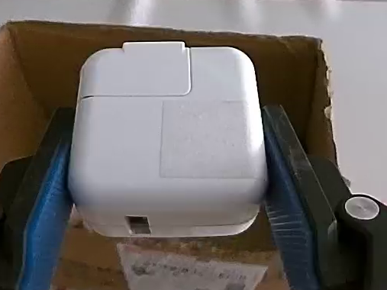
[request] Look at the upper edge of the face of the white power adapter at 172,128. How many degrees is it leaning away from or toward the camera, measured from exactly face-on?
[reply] Away from the camera by 26 degrees.
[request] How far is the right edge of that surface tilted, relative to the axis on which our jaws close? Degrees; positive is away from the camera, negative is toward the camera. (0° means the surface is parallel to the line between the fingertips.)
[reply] 0
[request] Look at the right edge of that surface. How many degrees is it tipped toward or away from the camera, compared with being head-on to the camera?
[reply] 0 degrees.
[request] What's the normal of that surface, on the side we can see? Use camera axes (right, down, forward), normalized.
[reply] (0.04, -0.41, -0.91)
